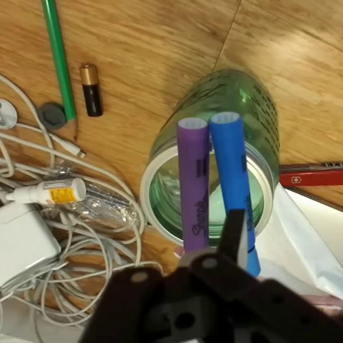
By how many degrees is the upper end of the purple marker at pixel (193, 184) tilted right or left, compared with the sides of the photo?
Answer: 1 degree left
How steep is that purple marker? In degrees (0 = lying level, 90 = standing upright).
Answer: 1 degree
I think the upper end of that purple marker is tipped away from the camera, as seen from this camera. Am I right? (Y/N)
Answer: N
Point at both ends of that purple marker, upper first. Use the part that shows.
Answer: (192, 117) and (195, 251)
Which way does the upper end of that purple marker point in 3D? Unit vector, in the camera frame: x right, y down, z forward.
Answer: (-0.04, -0.88, -0.48)
